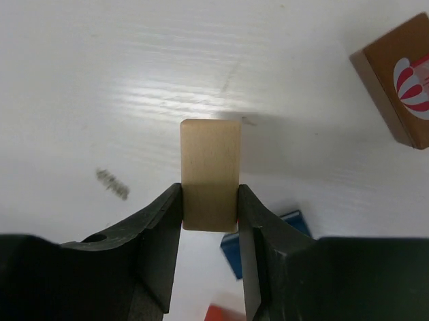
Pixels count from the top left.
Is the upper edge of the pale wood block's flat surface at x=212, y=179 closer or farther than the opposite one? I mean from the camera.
closer
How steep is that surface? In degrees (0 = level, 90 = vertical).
8 degrees
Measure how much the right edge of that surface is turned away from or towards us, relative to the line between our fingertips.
3 degrees towards
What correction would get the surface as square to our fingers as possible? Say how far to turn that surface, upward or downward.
turn it 38 degrees down
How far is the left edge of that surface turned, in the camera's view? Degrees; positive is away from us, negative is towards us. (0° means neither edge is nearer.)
6
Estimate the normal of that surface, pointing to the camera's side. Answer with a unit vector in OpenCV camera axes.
x=-0.09, y=0.23, z=-0.97
